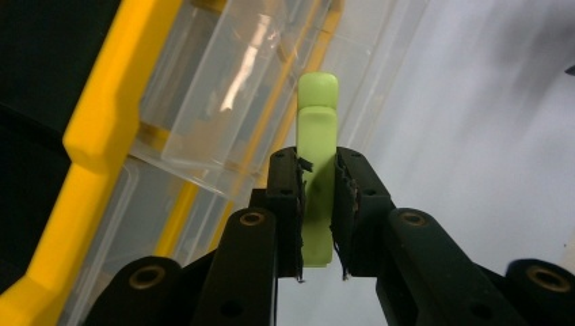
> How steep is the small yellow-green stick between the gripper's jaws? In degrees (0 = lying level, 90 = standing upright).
20 degrees.
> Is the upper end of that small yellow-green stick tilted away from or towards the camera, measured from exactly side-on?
Towards.
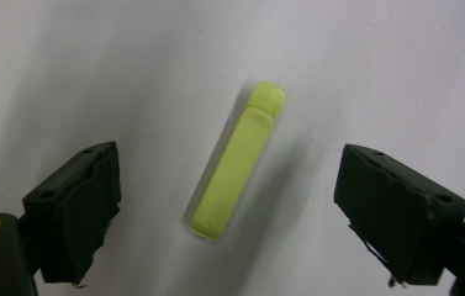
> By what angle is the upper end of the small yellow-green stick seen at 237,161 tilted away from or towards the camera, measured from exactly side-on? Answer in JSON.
{"direction": "towards", "degrees": 4}
